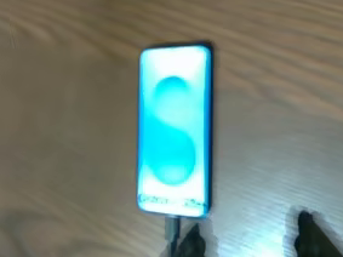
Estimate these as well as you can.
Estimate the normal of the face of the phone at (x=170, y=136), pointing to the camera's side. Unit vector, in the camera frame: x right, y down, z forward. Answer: [-0.54, 0.02, -0.84]
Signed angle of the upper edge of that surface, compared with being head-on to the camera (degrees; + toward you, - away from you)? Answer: 3
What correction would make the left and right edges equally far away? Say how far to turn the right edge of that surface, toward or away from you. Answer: turn it away from me by 33 degrees
